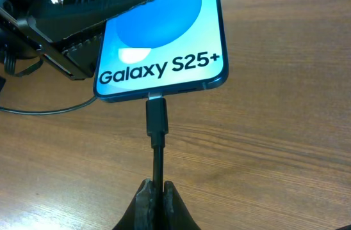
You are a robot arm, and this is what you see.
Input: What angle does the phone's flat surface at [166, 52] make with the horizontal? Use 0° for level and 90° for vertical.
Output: 2°
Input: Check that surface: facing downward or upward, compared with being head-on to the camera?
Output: up
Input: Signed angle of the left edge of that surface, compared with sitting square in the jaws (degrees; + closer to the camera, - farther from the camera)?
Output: -18
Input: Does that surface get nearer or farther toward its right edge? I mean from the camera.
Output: nearer
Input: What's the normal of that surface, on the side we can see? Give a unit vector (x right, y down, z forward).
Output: [-0.26, -0.33, -0.91]
